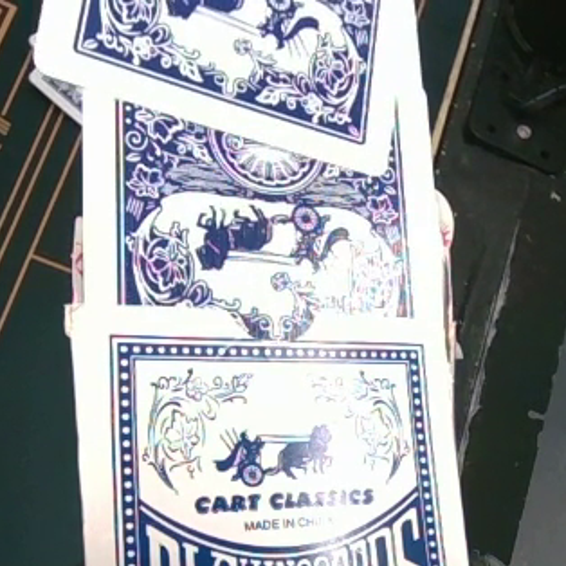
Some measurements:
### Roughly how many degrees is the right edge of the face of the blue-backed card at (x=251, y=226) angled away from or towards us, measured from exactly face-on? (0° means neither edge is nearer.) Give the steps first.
Normal (right, down, forward): (0.27, -0.34, -0.90)
Result: Away by 15 degrees

